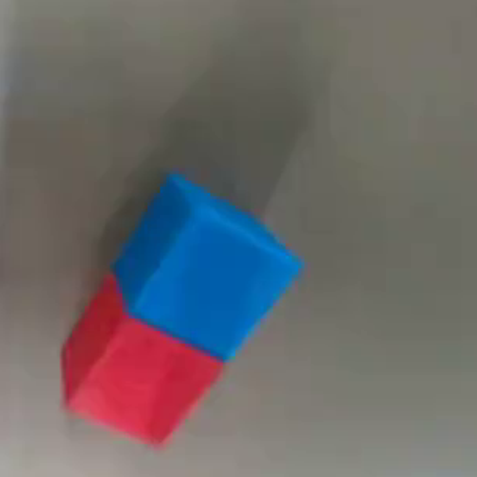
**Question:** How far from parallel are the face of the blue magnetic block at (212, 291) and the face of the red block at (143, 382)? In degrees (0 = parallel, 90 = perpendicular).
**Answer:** 2 degrees

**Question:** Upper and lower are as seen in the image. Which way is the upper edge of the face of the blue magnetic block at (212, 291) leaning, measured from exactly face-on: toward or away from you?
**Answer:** Toward

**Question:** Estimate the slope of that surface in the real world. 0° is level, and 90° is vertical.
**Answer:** 2 degrees

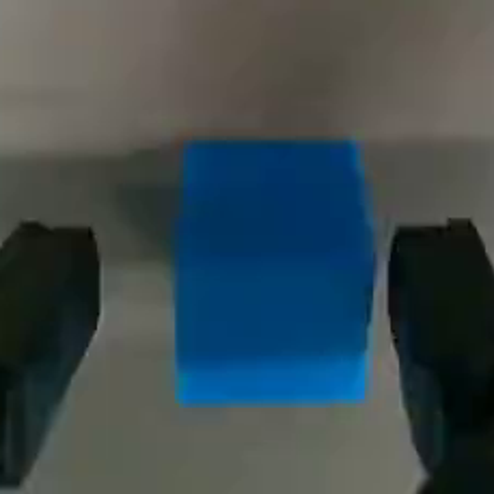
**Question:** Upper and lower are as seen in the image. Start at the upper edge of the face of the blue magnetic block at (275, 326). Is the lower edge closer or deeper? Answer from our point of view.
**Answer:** Deeper

